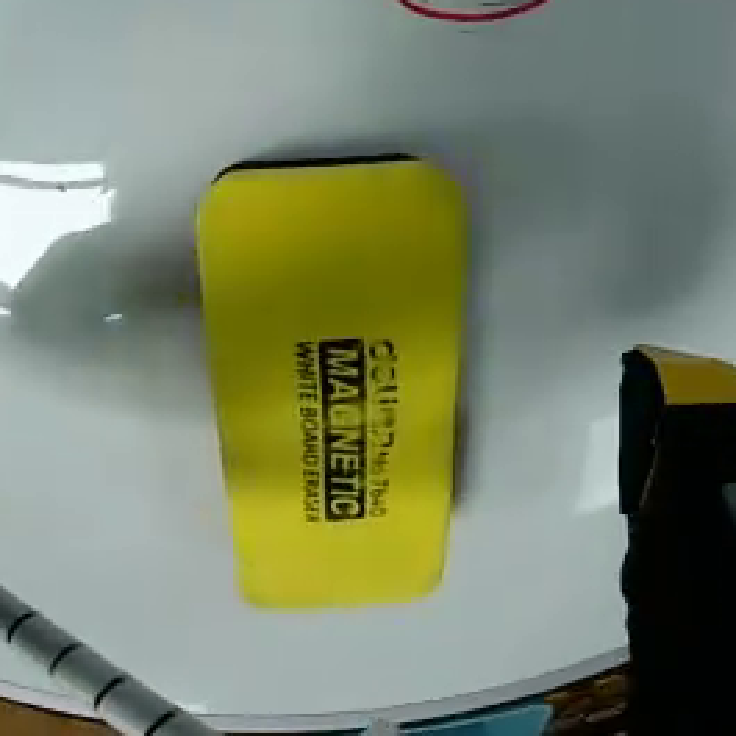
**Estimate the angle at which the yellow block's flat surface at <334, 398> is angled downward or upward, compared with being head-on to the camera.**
28° downward

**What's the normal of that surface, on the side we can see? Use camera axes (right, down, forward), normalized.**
x=0.15, y=0.42, z=-0.90

